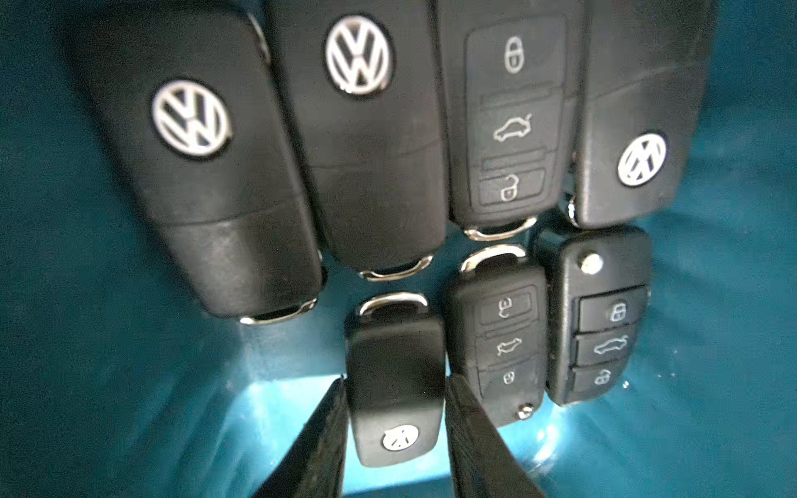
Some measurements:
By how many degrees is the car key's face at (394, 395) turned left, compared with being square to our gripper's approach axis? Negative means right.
-8
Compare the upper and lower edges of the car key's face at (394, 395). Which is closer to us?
The upper edge
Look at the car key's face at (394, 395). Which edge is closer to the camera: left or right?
The left edge
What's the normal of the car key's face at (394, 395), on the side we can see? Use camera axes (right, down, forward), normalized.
[0.14, 0.33, -0.93]
